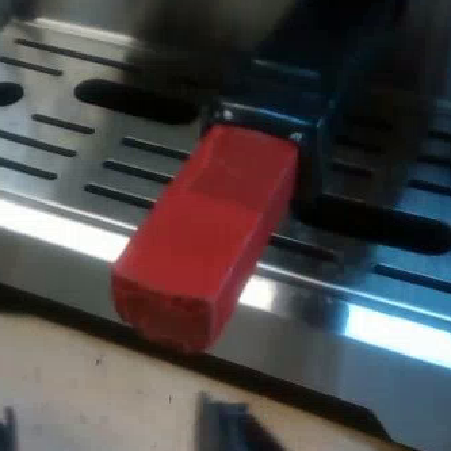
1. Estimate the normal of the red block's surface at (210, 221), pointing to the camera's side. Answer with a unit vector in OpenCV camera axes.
(0.06, -0.74, -0.67)
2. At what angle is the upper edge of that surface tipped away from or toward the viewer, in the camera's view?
Away by 48 degrees
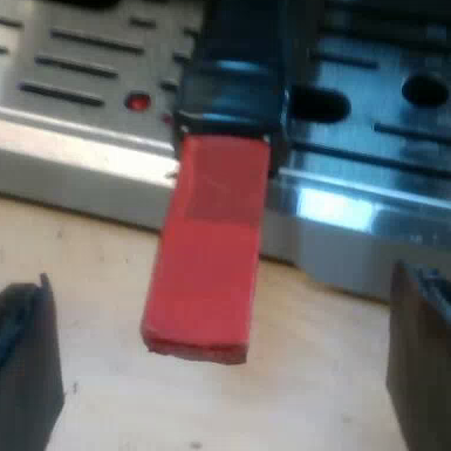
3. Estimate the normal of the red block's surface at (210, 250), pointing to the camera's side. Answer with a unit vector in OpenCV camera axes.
(-0.05, -0.53, -0.85)
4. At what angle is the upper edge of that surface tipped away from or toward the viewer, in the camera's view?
Away by 30 degrees
